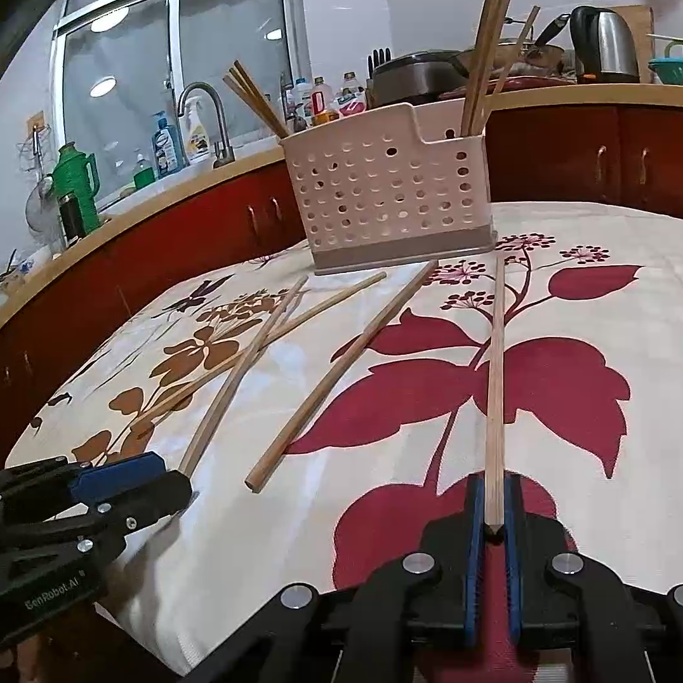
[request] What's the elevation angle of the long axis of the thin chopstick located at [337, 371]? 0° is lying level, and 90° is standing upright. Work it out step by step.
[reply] Ends: lower [249, 488]; upper [437, 261]
Axis, upper to lower (right, down, forward): [-0.51, 0.53, -0.68]
Up: [-0.31, -0.84, -0.44]
Result: 0 deg.
